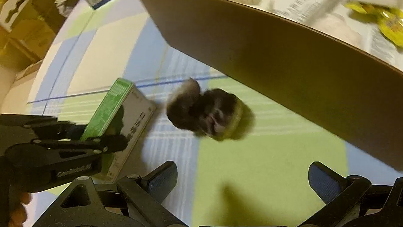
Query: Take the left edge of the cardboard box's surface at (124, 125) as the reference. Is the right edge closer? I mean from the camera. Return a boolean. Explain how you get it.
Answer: Normal (right, down, forward): [0.80, 0.30, -0.51]
Result: false
